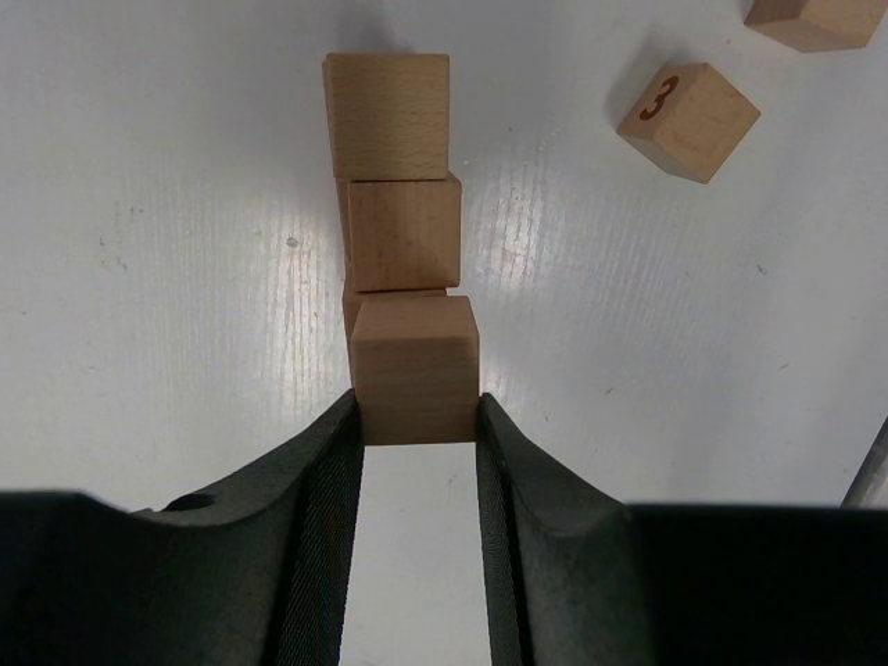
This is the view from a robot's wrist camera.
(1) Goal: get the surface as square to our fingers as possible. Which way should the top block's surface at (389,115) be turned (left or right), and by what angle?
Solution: Turn it left by 8°
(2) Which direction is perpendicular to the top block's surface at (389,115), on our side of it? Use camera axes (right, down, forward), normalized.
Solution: [0.11, 0.43, -0.90]
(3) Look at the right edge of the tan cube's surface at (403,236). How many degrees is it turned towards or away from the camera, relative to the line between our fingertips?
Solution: Away from the camera by 7°
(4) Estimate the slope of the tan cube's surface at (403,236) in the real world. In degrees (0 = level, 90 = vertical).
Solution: 1°
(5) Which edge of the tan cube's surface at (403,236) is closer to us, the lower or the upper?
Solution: The upper edge
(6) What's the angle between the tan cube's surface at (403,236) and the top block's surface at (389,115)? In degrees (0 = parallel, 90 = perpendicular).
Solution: 1°
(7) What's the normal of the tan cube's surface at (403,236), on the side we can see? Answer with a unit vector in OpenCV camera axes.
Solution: [0.12, 0.41, -0.90]
